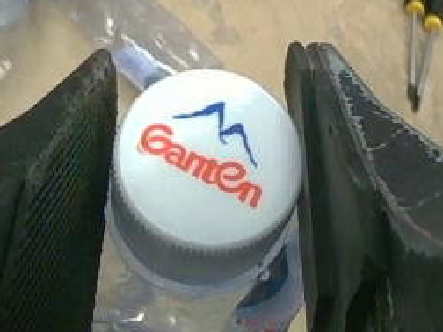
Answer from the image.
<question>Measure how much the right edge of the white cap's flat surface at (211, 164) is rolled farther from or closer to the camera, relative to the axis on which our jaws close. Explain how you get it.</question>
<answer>Normal (right, down, forward): [0.19, -0.36, -0.91]
Line between the fingertips: [1.00, 0.01, -0.03]
Result: 13° farther from the camera</answer>
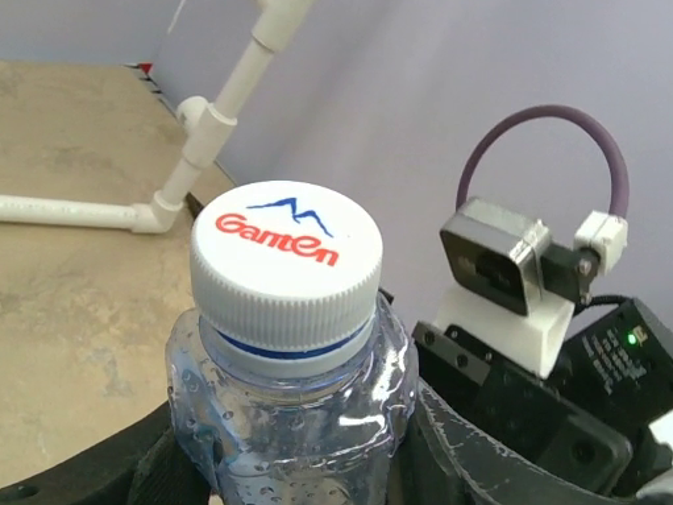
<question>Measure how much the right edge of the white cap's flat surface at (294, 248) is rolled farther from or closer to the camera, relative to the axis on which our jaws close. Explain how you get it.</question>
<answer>Normal (right, down, forward): [0.08, -0.74, -0.67]
Line between the fingertips: [1.00, 0.01, 0.01]
Result: 4° farther from the camera</answer>
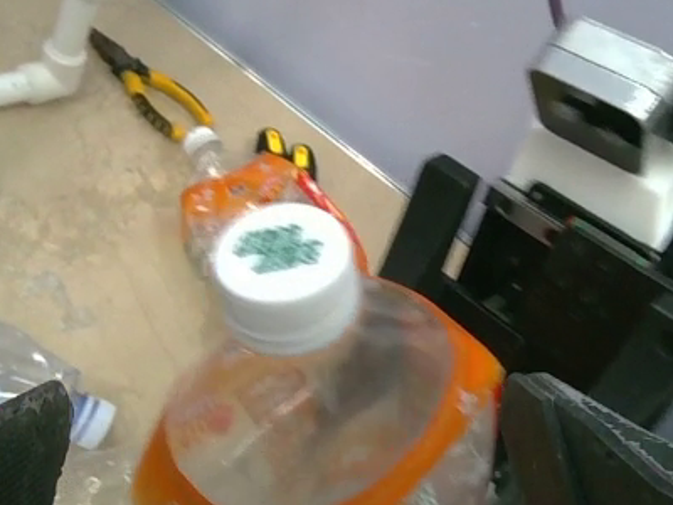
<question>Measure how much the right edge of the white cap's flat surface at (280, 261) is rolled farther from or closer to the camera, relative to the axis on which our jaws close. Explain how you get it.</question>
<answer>Normal (right, down, forward): [-0.05, -0.62, -0.78]
Line between the fingertips: [1.00, 0.01, 0.01]
Result: 4° closer to the camera</answer>
